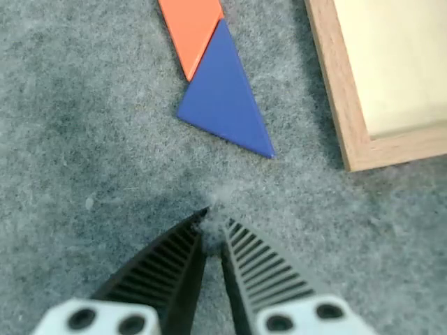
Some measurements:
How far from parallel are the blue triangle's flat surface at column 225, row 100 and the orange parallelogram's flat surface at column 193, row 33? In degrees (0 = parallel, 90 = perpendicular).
1 degree
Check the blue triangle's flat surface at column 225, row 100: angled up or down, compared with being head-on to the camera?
Up
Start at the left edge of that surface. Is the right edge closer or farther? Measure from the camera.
Closer
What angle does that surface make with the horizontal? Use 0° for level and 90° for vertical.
2 degrees
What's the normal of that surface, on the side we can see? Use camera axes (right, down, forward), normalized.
(-0.24, -0.12, -0.96)
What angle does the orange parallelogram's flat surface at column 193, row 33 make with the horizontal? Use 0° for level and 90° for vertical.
3 degrees
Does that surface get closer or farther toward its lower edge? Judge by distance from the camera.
Closer
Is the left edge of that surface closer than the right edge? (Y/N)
N
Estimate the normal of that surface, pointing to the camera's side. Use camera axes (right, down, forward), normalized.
(-0.25, -0.10, -0.96)
